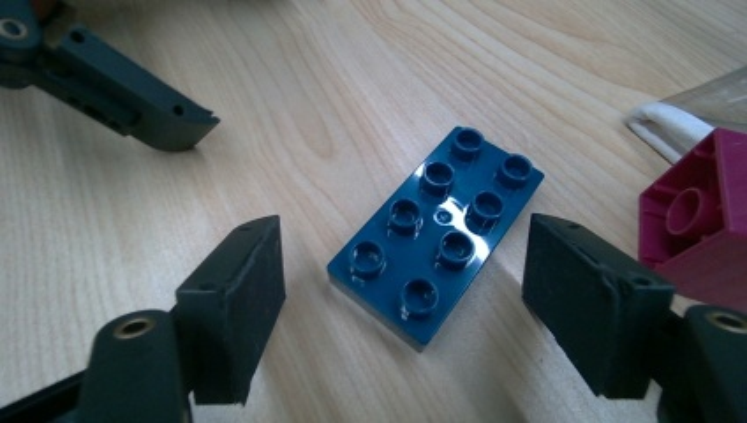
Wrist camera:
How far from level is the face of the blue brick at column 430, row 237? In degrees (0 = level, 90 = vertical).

3 deg

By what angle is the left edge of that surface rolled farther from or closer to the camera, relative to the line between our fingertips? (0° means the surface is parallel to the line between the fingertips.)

farther by 2 deg

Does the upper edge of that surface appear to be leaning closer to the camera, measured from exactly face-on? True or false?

false

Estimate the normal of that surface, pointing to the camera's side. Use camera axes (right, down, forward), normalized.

x=-0.03, y=-0.52, z=-0.85

